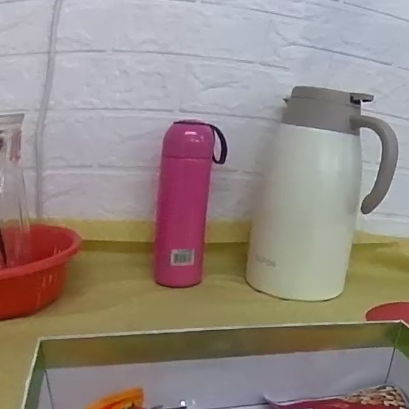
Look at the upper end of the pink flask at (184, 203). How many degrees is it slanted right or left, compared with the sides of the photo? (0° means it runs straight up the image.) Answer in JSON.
{"direction": "right", "degrees": 6}

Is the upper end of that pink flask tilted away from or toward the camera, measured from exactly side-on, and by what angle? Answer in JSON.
{"direction": "toward", "degrees": 6}

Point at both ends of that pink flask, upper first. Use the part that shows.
(196, 120) and (177, 288)

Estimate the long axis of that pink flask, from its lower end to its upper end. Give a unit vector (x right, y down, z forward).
[0.10, -0.99, -0.10]

